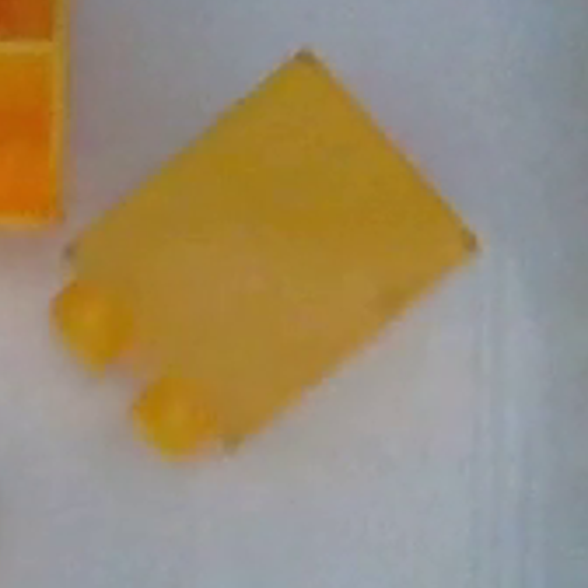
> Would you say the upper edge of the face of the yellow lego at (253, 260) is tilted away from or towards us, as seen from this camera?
away
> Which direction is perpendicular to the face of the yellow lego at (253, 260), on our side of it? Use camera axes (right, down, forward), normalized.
[0.12, -0.17, -0.98]
